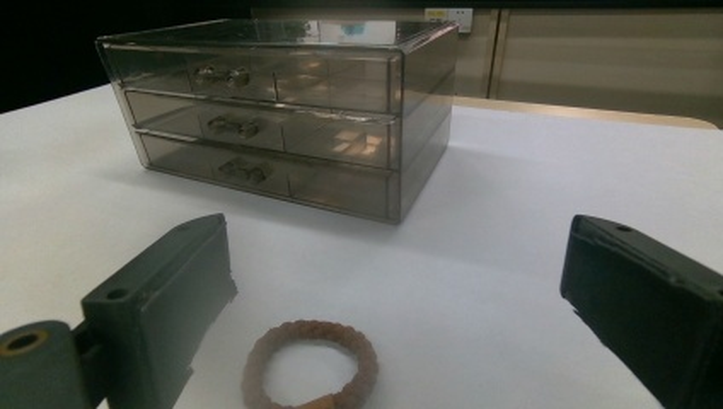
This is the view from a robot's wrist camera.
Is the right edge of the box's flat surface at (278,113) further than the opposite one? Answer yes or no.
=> no
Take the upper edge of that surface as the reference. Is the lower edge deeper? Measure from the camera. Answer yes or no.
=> yes
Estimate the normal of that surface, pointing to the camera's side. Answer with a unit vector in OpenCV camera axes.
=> (-0.42, 0.49, -0.77)
